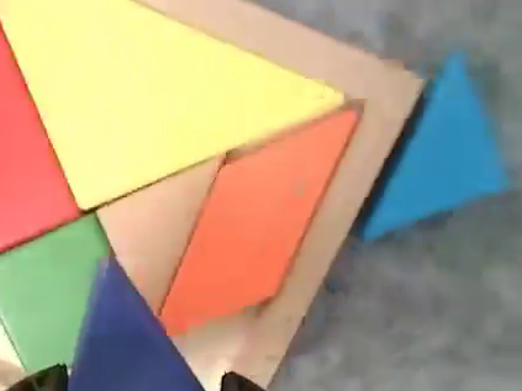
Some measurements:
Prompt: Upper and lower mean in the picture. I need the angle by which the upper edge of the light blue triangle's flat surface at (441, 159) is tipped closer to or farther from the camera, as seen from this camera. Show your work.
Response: Normal (right, down, forward): x=0.06, y=0.07, z=-1.00
Result: 2 degrees closer.

